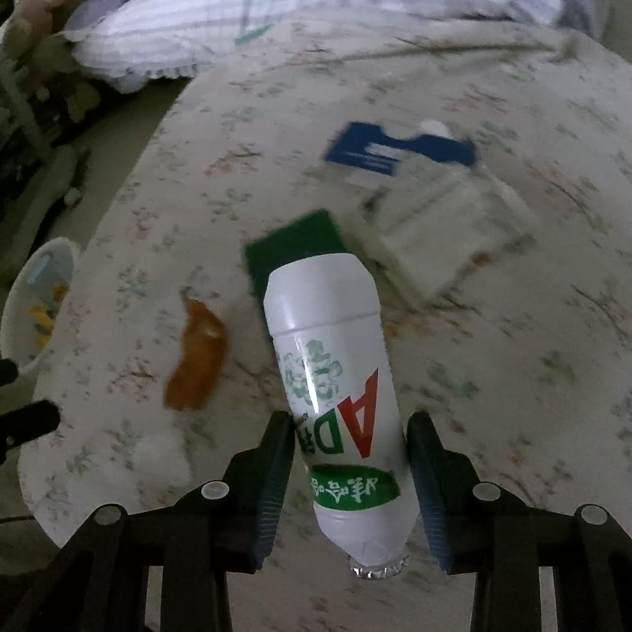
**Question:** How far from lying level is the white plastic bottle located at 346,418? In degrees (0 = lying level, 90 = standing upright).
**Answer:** 22°.

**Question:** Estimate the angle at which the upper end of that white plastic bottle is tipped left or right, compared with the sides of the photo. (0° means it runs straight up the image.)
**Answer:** Left by 14°.

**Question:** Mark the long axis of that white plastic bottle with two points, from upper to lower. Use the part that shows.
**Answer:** 307,257 and 389,577

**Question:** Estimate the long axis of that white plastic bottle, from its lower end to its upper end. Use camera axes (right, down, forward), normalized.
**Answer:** (-0.23, -0.97, 0.05)

